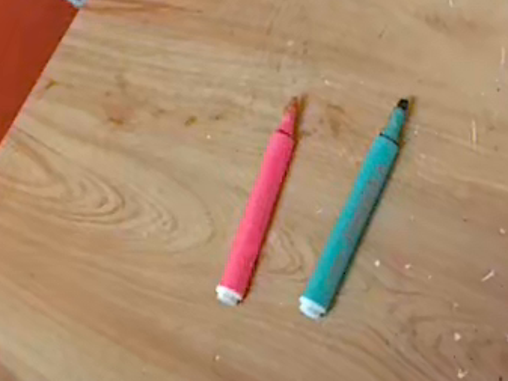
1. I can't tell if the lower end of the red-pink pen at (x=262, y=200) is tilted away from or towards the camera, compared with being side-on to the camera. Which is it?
towards
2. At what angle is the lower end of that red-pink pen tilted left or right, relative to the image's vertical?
left by 19 deg
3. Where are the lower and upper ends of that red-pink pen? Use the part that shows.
(x=226, y=304) and (x=298, y=96)
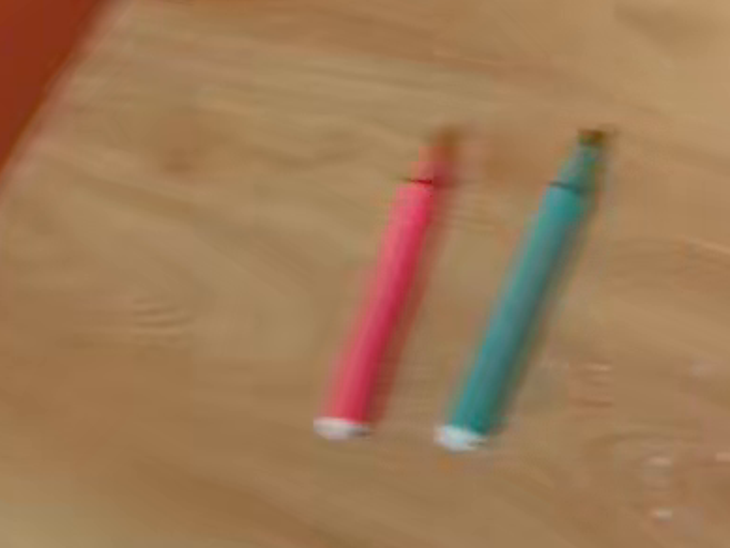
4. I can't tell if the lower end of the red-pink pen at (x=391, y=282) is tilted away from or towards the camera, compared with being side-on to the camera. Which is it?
towards
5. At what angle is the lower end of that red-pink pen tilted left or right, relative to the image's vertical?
left by 18 deg
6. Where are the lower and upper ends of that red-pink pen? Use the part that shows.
(x=339, y=440) and (x=441, y=131)
